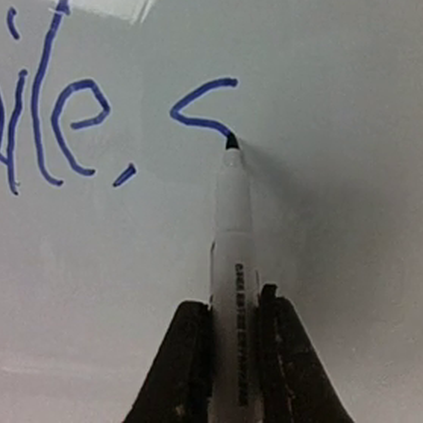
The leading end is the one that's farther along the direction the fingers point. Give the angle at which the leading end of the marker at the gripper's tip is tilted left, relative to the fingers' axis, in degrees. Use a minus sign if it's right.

0

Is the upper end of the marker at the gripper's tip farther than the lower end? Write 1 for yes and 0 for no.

1

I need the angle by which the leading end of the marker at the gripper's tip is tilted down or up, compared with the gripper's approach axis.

down by 8°

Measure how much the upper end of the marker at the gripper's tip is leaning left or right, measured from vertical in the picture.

left by 1°

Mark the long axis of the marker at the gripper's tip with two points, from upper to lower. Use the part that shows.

(232, 132) and (236, 422)

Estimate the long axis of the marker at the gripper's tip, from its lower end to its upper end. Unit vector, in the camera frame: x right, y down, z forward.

(0.03, -0.57, 0.82)

